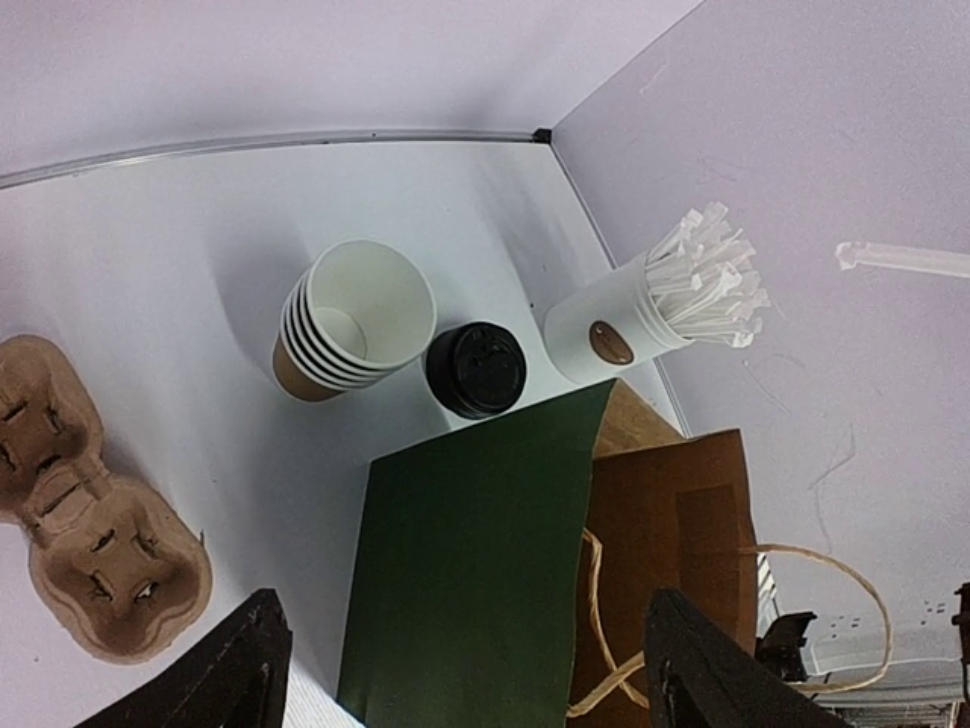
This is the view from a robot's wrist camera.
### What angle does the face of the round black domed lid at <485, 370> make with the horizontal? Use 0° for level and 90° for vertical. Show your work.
Normal (right, down, forward): [0.57, -0.18, -0.80]
Up: [0.56, -0.31, -0.77]
Result: 8 degrees

